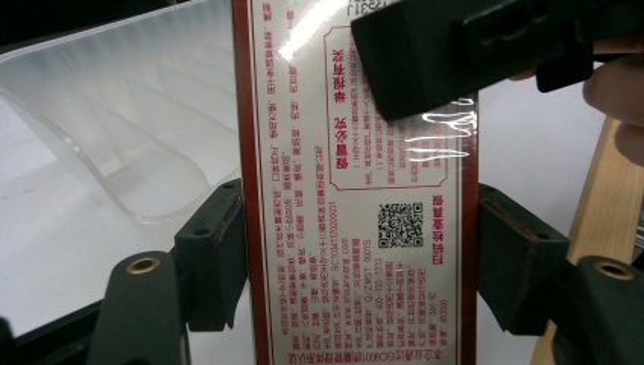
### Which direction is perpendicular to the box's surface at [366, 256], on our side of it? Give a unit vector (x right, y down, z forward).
x=-0.02, y=0.13, z=-0.99

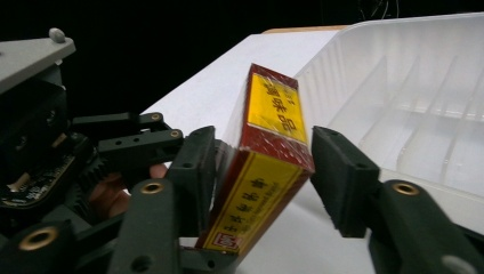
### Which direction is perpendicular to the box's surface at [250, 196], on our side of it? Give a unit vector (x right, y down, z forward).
x=-0.05, y=0.63, z=-0.78

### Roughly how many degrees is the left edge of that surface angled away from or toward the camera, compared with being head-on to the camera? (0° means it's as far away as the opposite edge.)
Away by 2°.

